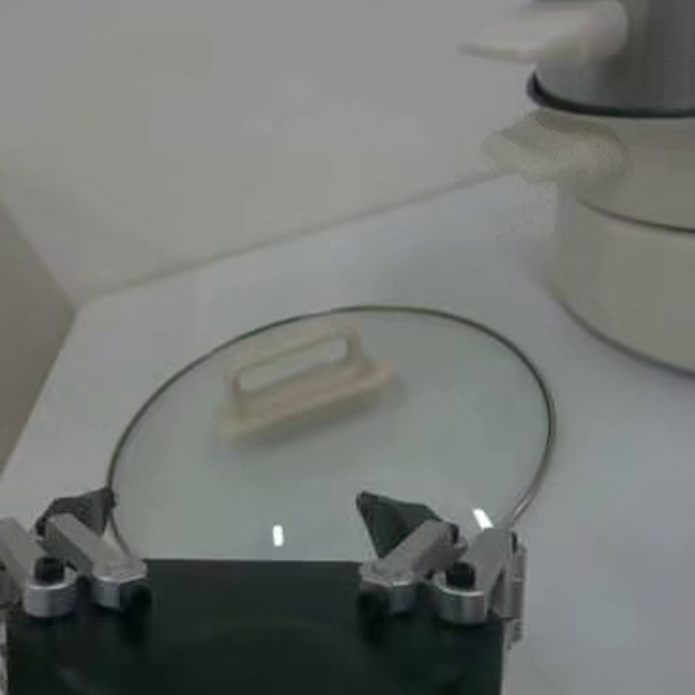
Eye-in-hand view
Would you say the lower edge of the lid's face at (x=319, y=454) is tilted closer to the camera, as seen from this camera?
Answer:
yep
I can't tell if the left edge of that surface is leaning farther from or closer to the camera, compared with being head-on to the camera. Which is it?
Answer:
farther from the camera
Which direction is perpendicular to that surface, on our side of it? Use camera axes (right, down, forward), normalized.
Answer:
x=-0.19, y=-0.81, z=-0.56
